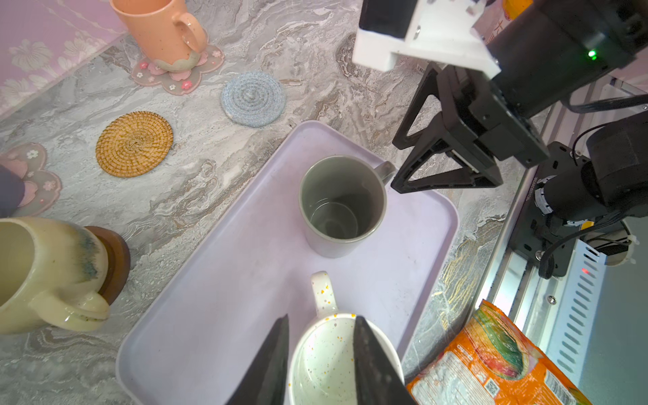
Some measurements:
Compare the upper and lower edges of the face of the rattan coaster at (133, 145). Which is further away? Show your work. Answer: Normal (right, down, forward): [0.04, -0.34, -0.94]
Result: The upper edge
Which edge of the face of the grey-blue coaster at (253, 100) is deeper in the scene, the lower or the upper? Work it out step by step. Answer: Normal (right, down, forward): [0.05, -0.34, -0.94]
Result: The upper edge
